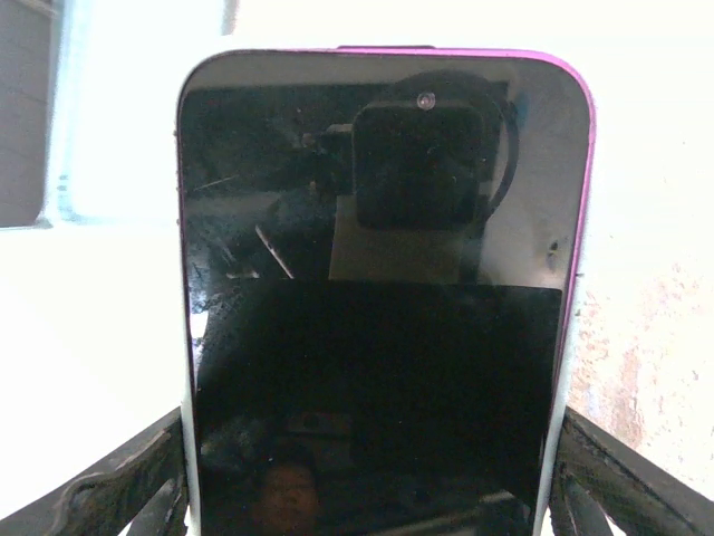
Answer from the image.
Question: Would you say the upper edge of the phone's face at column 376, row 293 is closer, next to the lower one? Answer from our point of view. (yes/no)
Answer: Yes.

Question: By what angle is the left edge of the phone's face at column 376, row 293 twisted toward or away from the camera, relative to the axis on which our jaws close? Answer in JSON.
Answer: {"direction": "away", "degrees": 1}

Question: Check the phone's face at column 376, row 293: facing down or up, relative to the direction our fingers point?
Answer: Up.

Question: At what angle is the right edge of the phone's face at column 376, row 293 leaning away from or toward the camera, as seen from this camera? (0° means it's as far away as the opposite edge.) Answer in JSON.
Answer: {"direction": "none", "degrees": 0}

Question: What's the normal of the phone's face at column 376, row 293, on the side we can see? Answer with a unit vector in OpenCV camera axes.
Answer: [-0.05, 0.17, -0.98]

